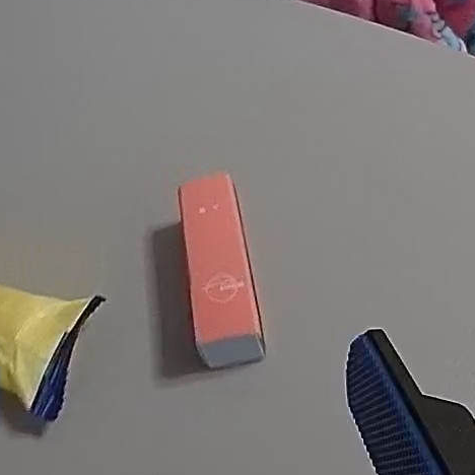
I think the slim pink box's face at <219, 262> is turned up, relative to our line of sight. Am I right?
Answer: yes
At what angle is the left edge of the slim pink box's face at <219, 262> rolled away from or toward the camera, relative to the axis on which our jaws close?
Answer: away by 15 degrees
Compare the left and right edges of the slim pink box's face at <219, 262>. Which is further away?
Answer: left
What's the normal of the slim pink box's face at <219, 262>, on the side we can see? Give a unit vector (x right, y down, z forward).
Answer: x=-0.17, y=-0.58, z=-0.80
